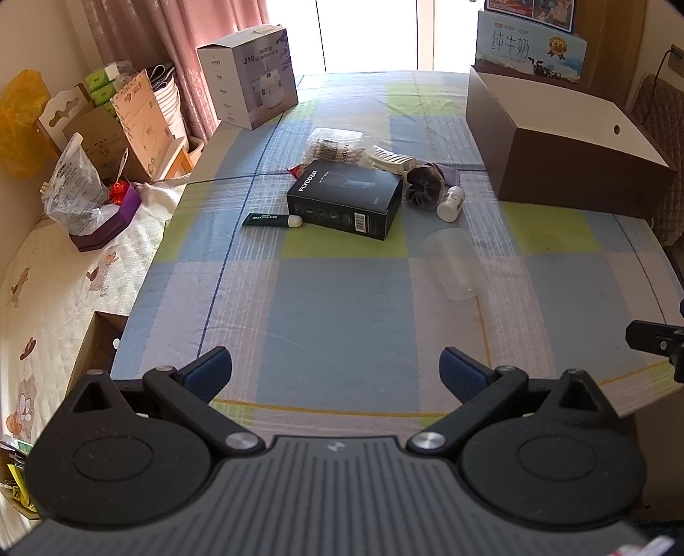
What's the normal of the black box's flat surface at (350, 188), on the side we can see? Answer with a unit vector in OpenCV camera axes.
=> x=-0.09, y=-0.58, z=-0.81
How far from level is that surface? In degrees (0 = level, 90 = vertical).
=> 1°.
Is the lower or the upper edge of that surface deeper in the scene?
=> The upper edge.
